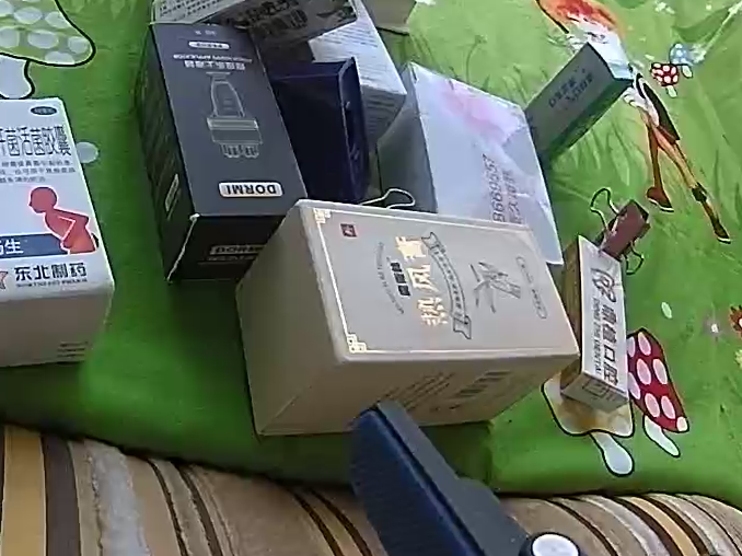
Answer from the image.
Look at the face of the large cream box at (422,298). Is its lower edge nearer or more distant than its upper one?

nearer

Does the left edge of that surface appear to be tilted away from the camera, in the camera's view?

no

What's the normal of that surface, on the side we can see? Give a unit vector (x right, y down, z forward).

(0.49, -0.54, -0.69)

